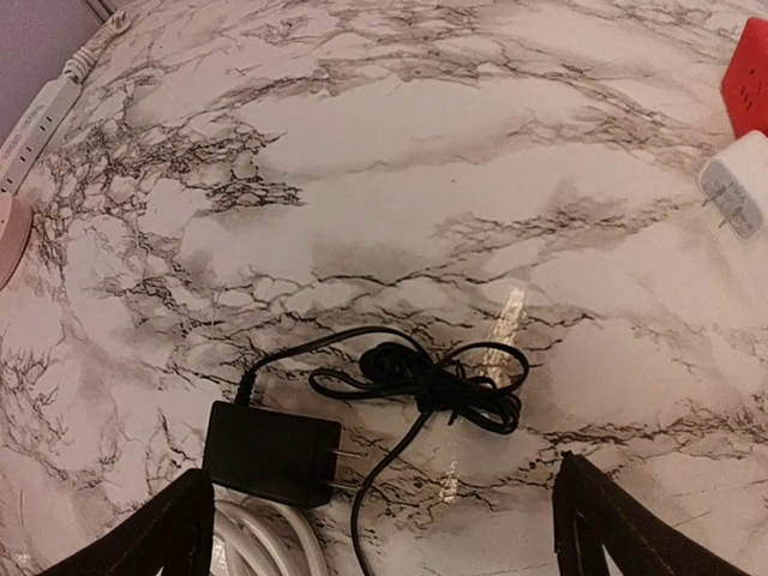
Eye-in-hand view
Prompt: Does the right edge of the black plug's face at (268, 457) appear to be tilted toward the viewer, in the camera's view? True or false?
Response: True

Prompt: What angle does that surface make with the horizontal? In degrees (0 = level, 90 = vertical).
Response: 2 degrees

